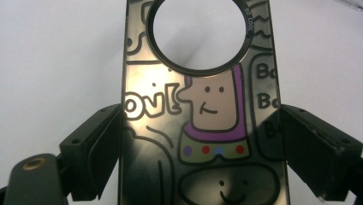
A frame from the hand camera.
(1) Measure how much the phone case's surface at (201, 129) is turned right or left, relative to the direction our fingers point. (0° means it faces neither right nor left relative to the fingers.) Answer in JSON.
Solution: {"direction": "left", "degrees": 1}
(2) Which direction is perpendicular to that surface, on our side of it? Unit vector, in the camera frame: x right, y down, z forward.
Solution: x=-0.01, y=-0.16, z=-0.99
